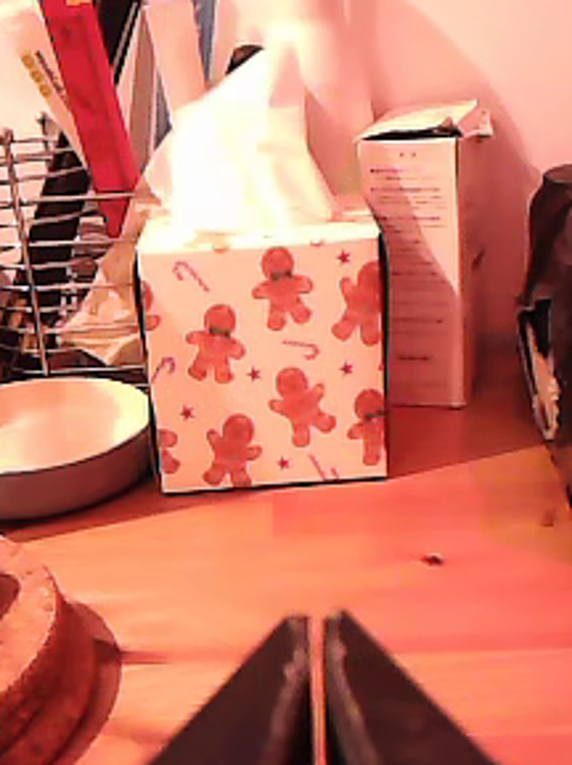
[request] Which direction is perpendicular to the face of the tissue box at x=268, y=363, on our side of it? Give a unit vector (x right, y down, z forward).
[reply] (0.00, 0.35, -0.94)
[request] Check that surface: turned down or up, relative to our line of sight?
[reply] Down.
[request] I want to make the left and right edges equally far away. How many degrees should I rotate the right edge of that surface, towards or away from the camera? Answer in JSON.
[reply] {"turn": "away", "degrees": 1}
